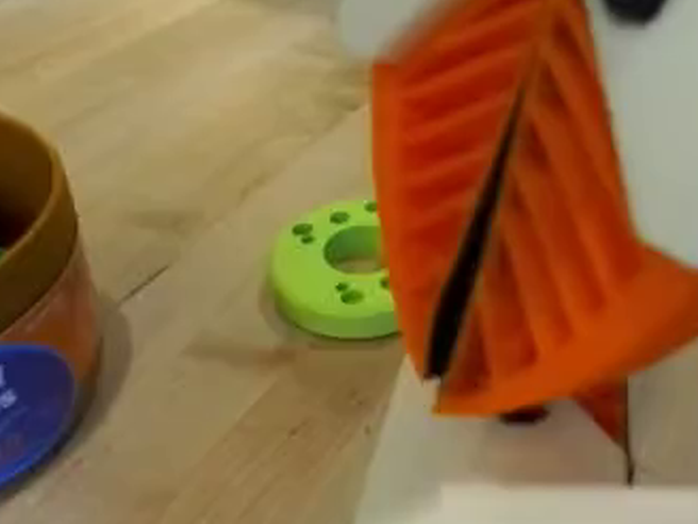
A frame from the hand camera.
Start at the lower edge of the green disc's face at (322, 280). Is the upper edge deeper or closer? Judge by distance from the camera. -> deeper
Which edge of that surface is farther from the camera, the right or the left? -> left
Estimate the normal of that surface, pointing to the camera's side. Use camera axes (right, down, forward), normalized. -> (-0.09, -0.74, -0.66)
